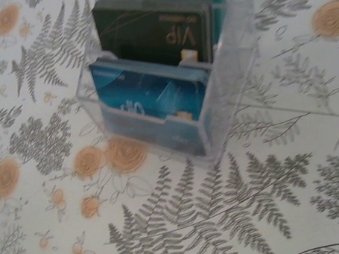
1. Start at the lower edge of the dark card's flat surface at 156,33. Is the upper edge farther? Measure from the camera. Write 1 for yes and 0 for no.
0
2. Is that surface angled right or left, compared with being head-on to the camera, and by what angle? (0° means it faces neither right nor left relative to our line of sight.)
Left by 35 degrees
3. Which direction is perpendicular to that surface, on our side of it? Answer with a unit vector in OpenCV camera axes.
[-0.52, 0.50, -0.70]
